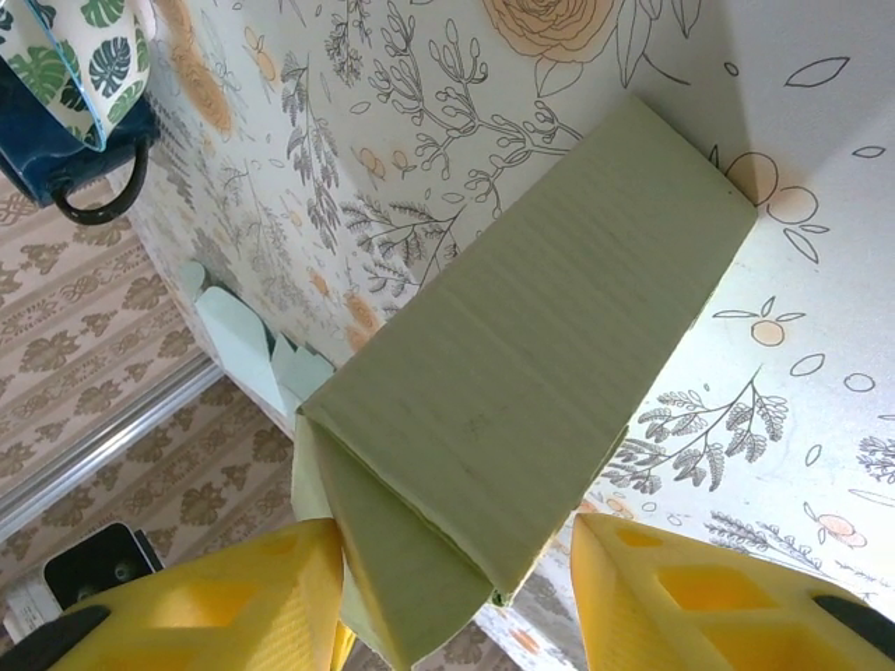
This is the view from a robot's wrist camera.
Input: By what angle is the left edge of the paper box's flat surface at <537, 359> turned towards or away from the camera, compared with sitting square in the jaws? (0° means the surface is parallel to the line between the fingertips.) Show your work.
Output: Normal (right, down, forward): x=0.18, y=-0.32, z=-0.93
Line between the fingertips: x=1.00, y=-0.02, z=-0.01
Result: 11 degrees towards the camera
